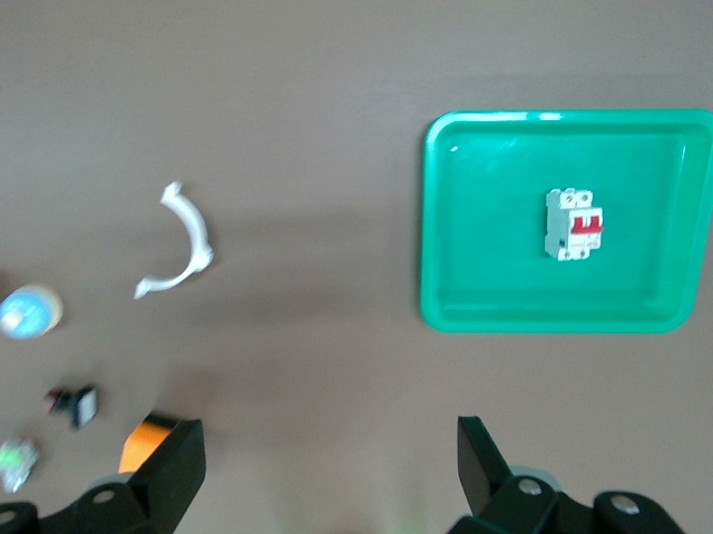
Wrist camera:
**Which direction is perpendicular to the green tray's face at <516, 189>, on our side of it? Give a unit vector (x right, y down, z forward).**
[-0.04, 0.23, -0.97]

